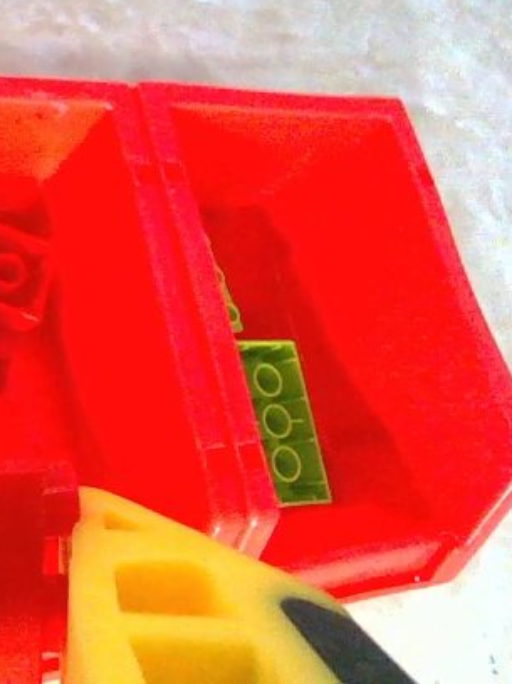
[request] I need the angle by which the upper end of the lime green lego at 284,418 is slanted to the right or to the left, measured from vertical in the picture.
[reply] Left by 14 deg.
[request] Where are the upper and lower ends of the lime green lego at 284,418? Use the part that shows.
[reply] 263,336 and 306,504
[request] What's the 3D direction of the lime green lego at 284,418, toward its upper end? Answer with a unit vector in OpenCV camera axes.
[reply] [-0.21, -0.96, 0.18]
